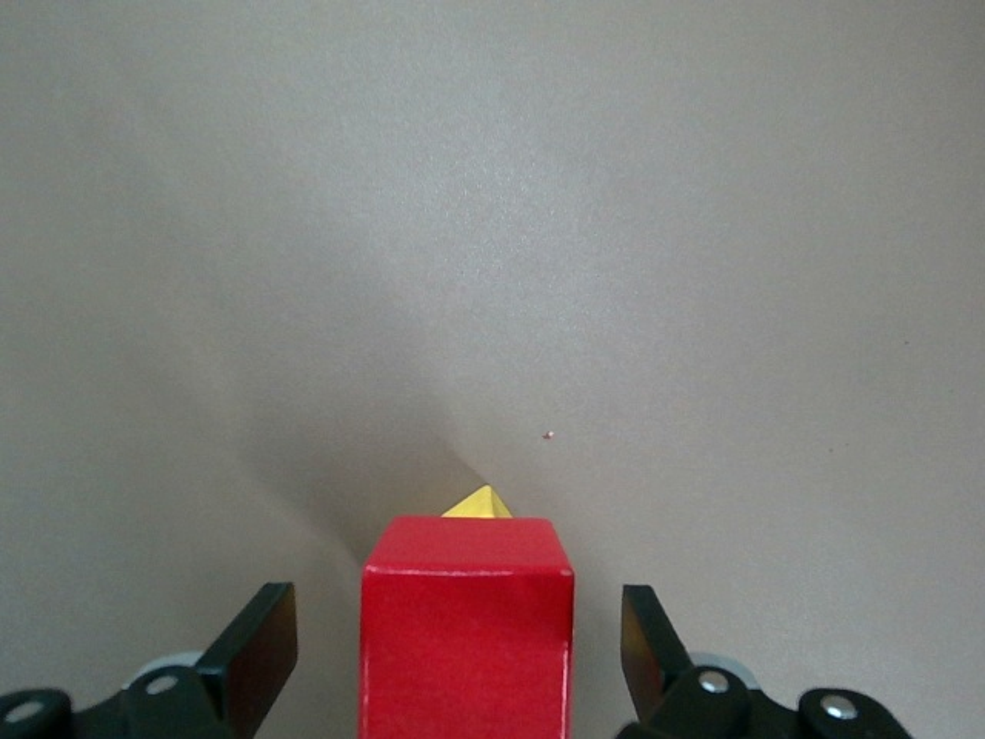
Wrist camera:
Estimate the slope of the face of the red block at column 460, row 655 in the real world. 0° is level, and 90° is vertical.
1 deg
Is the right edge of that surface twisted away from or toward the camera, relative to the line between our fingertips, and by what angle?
Away from the camera by 1 deg
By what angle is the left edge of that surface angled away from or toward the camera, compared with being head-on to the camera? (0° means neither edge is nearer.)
Away from the camera by 3 deg
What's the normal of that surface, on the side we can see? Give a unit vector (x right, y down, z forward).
[0.00, 0.00, -1.00]
